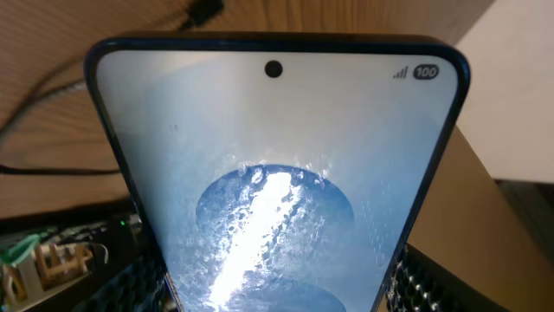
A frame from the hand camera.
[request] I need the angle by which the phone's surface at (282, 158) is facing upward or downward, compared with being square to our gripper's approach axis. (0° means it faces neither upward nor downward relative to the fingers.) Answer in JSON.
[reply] {"direction": "down", "degrees": 5}
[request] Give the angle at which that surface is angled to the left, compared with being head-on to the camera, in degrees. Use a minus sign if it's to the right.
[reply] 2
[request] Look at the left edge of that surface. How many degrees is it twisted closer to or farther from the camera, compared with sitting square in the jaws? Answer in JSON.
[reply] {"direction": "farther", "degrees": 2}
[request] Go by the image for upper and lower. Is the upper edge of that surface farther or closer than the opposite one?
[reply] Closer.
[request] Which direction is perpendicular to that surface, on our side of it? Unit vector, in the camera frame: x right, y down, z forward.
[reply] x=-0.05, y=0.52, z=-0.85
